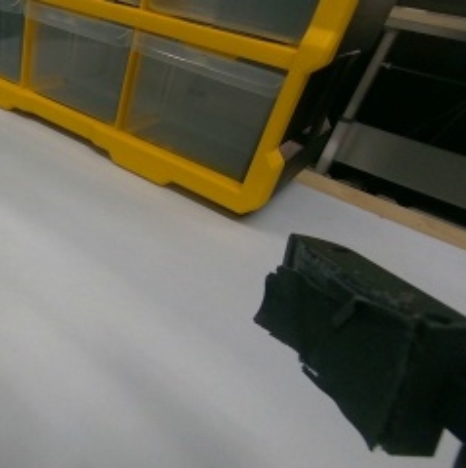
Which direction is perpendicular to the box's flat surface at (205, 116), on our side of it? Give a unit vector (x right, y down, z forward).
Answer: x=-0.42, y=0.39, z=-0.82
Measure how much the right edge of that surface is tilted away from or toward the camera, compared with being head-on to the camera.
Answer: Toward by 28°
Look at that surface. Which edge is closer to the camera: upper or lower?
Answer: Upper
